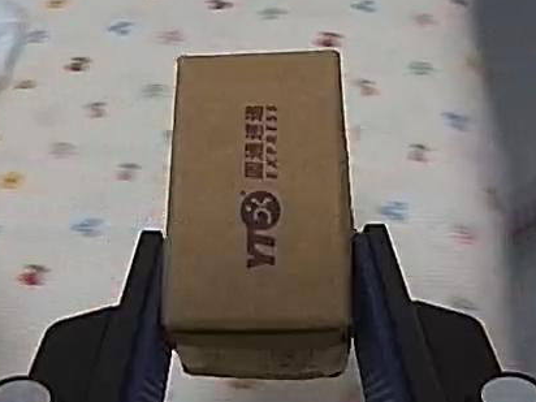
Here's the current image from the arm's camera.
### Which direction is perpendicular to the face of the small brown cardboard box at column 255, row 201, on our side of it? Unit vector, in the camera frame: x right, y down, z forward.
(-0.06, -0.41, -0.91)

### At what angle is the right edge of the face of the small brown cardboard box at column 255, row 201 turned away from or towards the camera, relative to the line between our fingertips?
4° towards the camera

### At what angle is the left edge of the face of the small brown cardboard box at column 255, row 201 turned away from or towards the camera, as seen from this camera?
5° away from the camera

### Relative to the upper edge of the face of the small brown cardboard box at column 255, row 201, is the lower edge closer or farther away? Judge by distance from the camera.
closer

